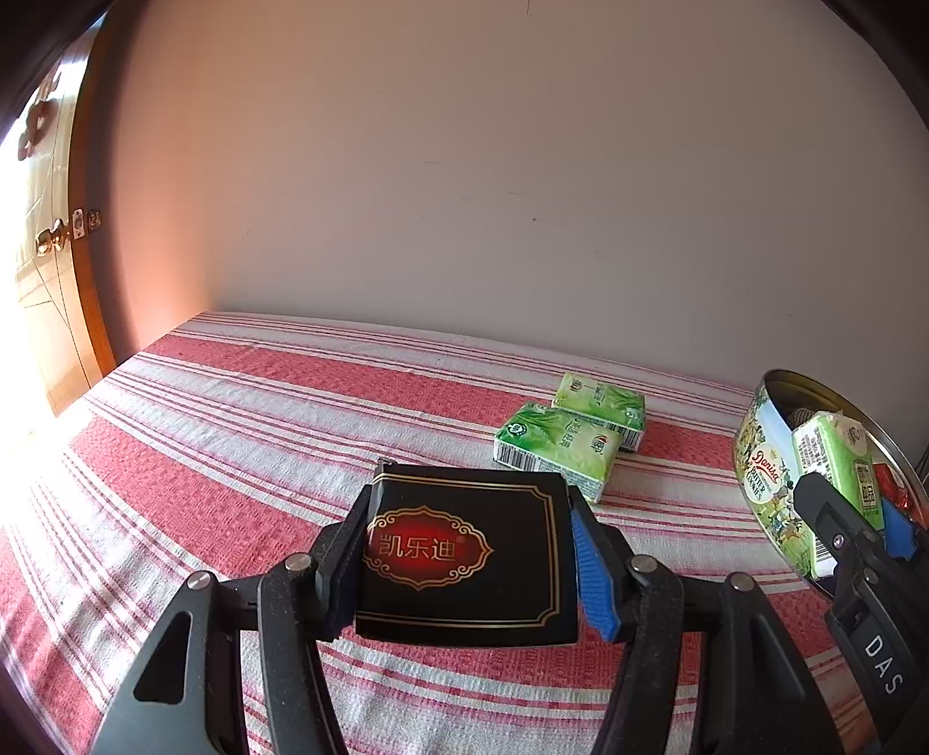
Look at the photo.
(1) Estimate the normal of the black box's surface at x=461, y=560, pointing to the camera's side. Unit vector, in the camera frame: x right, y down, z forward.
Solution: (0.07, -0.74, -0.67)
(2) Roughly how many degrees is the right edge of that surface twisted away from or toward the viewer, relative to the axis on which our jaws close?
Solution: Away from the viewer by 4 deg.
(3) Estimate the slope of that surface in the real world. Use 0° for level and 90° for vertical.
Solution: 12 deg.
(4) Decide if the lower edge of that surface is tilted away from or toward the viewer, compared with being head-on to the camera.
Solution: Toward the viewer.
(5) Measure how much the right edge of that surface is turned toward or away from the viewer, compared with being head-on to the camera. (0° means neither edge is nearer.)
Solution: Away from the viewer by 4 deg.
